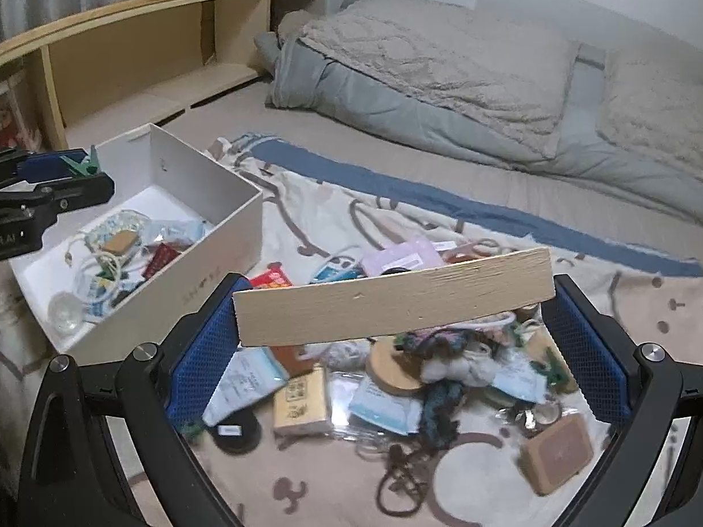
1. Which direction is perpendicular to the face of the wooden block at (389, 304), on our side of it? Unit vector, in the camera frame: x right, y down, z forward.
[-0.08, -0.04, -1.00]
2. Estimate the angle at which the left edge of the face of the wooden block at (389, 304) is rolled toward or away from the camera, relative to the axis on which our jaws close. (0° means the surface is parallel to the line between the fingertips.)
Toward the camera by 3 deg
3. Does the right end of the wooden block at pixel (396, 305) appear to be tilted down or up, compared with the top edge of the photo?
Up
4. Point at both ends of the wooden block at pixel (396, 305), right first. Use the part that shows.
(554, 270) and (235, 321)
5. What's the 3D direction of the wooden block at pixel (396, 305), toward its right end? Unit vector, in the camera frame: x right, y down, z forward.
[0.99, -0.14, -0.07]
